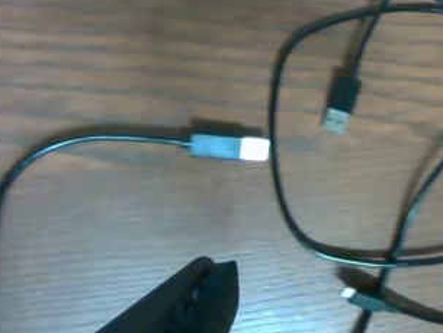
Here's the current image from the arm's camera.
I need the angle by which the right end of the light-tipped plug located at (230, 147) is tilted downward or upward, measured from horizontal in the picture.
4 deg down
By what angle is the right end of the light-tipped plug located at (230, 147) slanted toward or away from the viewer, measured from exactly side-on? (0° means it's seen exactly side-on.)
5 deg away
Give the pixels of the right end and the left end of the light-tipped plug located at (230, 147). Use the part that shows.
(269, 150) and (189, 145)
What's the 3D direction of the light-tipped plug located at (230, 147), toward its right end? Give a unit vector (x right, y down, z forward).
[0.99, 0.07, 0.08]
